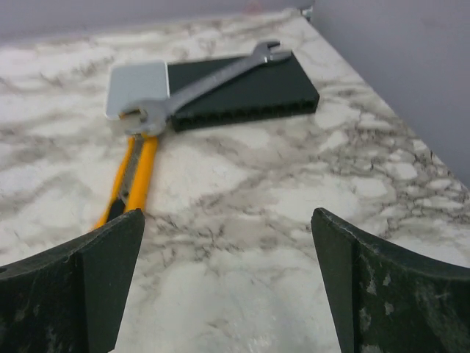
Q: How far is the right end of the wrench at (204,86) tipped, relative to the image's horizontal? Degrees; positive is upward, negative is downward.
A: 29
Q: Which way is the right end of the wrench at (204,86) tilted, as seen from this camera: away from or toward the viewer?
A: away
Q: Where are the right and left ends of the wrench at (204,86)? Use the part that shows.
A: (286,41) and (124,130)
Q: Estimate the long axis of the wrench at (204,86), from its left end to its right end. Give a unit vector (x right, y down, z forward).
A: x=0.72, y=-0.56, z=0.42
